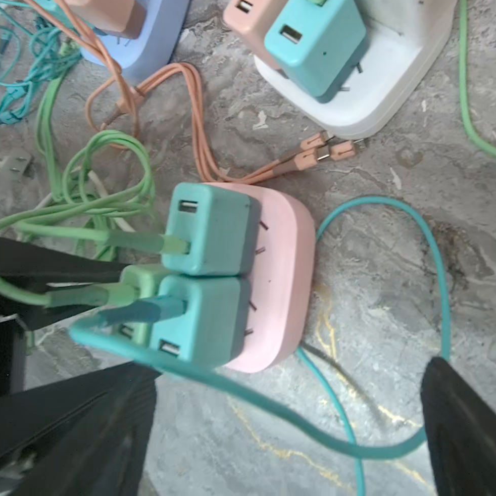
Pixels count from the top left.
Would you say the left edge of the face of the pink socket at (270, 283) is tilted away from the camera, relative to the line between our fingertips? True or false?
true
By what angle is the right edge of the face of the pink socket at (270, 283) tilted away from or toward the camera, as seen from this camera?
toward by 28°
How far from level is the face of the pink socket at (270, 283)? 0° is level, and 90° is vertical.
1°
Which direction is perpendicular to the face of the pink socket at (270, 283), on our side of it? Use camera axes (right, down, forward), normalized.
x=-0.53, y=0.00, z=-0.85
